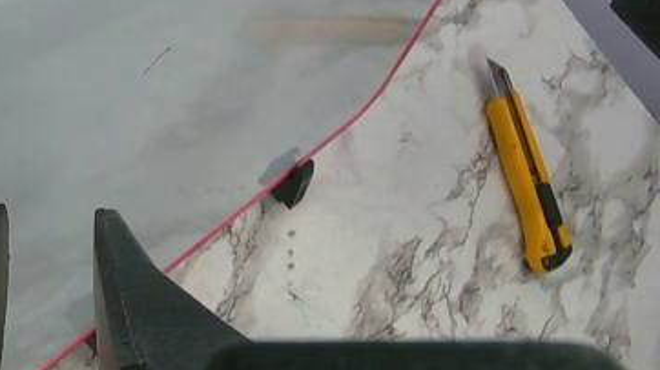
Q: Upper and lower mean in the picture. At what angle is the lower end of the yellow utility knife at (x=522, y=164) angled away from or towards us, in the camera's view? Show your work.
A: Ends: lower (x=555, y=272); upper (x=490, y=60)
Axis, upper to lower (right, down, forward): x=0.21, y=0.97, z=-0.14
Result: 7 degrees towards
